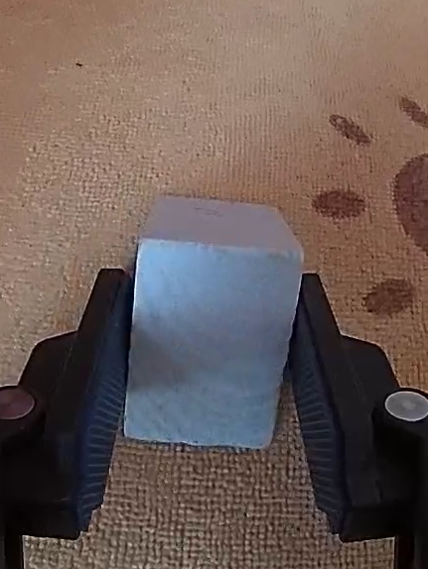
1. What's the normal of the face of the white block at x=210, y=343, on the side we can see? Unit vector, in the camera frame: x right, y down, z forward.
[0.02, 0.31, -0.95]
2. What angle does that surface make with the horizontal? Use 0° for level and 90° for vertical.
44 degrees.
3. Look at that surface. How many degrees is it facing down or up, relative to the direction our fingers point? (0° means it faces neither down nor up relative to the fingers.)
11 degrees up.
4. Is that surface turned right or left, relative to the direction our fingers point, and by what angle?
0 degrees.
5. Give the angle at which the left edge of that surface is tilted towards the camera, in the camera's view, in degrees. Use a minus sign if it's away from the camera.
1
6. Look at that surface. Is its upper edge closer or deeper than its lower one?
Closer.
